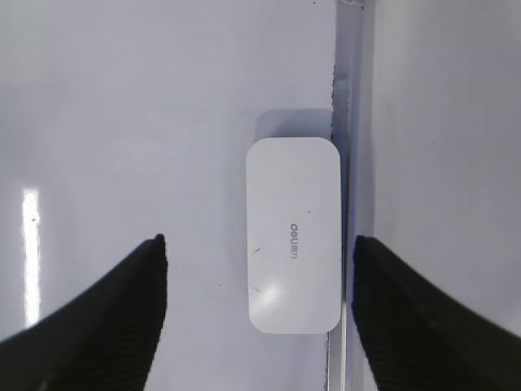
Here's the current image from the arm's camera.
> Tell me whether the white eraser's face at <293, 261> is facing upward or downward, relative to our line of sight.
Down
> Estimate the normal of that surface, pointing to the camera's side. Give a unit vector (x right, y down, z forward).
(-0.07, 0.16, -0.98)
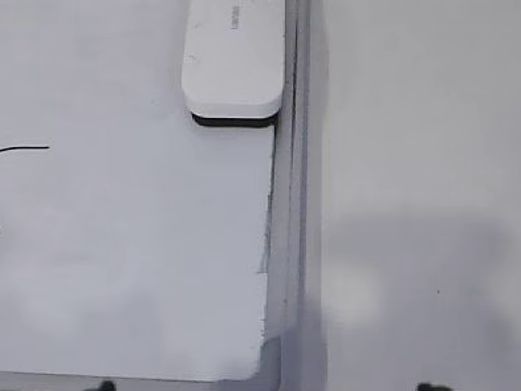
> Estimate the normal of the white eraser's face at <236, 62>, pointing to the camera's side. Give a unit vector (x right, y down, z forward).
(-0.03, -0.62, -0.78)
